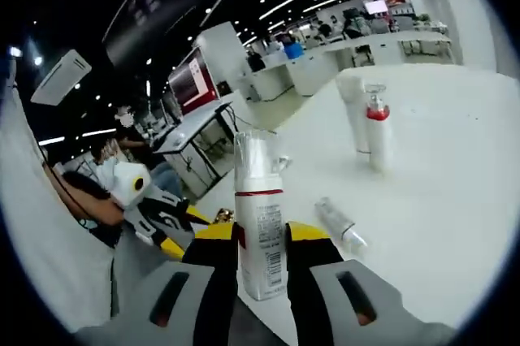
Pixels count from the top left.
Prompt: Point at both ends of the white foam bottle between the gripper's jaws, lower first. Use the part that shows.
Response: column 269, row 299 and column 253, row 130

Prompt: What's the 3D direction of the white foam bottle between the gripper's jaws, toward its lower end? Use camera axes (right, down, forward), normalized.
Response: x=0.08, y=1.00, z=0.01

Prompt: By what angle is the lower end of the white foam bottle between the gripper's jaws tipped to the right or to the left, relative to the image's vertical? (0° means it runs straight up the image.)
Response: To the right by 5°

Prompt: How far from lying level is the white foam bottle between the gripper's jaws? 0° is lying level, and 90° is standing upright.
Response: 48°

